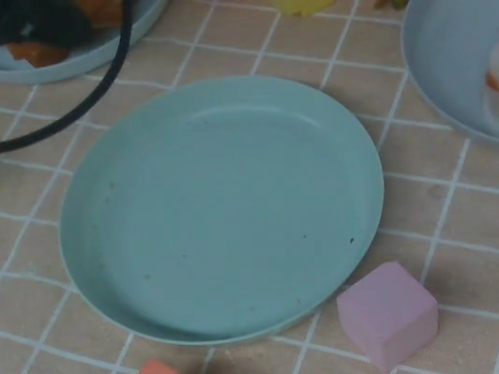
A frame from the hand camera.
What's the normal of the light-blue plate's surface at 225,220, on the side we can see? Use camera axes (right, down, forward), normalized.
x=-0.17, y=-0.62, z=-0.76
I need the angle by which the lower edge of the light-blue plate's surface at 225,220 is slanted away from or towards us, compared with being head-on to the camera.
Towards by 37°
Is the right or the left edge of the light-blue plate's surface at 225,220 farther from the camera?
Left
